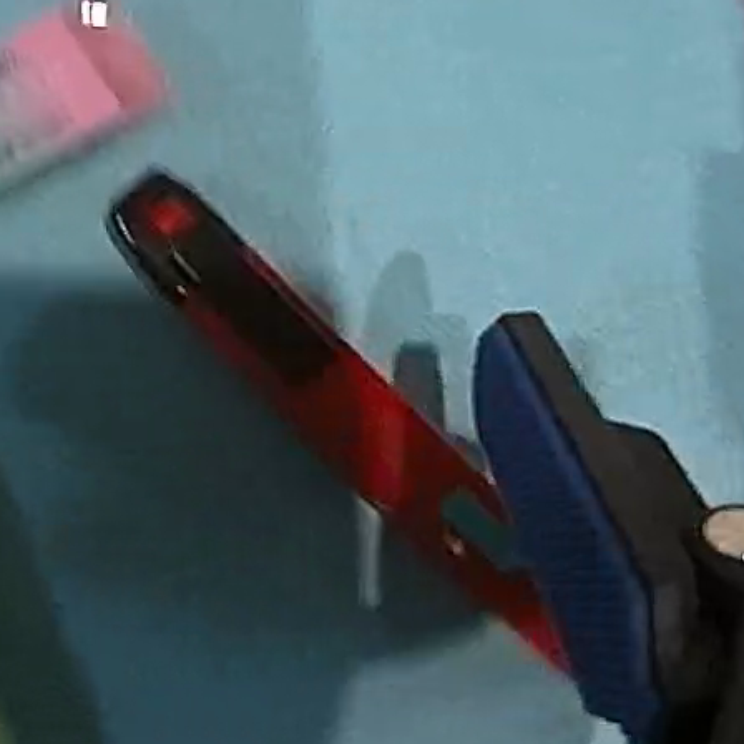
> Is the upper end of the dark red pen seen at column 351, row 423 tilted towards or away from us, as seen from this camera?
Towards.
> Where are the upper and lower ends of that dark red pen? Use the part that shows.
column 137, row 181 and column 570, row 655
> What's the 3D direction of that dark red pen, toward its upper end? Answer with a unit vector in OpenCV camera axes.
(-0.66, -0.74, -0.14)
